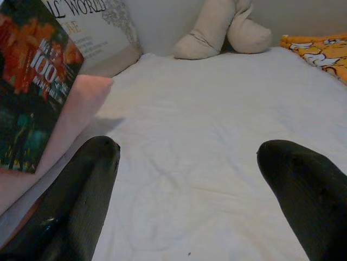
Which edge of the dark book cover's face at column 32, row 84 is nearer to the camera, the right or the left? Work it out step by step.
Normal (right, down, forward): x=0.97, y=0.04, z=-0.22
Result: Left

